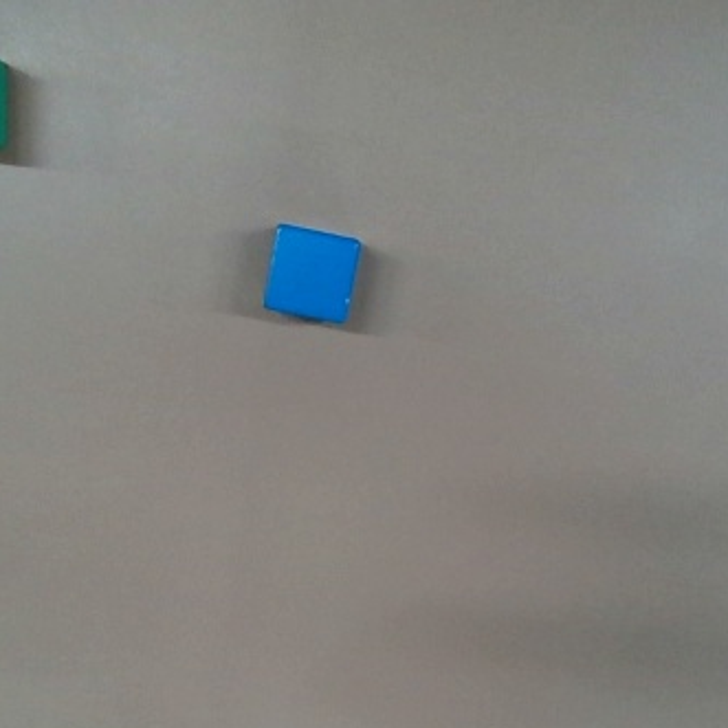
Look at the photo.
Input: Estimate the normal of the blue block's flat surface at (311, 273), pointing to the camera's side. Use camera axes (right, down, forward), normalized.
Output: (-0.01, 0.12, -0.99)
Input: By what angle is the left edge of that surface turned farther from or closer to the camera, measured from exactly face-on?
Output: 4 degrees farther from the camera
